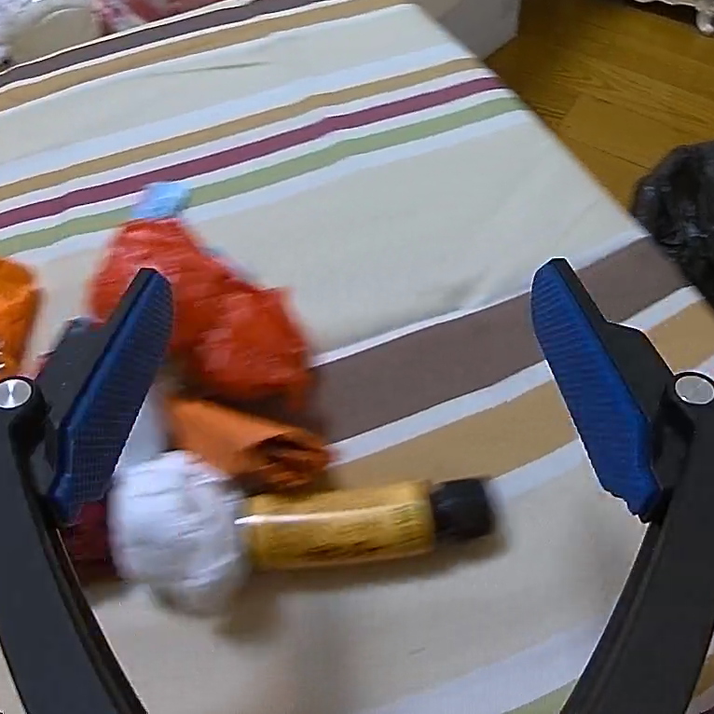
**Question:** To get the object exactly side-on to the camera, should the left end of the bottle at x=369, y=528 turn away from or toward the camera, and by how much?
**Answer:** turn it away from the camera by 1 deg

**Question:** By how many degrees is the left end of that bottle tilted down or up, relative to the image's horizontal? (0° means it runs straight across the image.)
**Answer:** down by 6 deg

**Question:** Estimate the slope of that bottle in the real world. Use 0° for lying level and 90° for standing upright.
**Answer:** 1 deg

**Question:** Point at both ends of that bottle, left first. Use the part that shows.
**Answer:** x=242, y=536 and x=496, y=507

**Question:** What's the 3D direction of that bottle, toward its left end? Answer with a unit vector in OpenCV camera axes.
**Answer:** [-0.99, 0.11, -0.04]

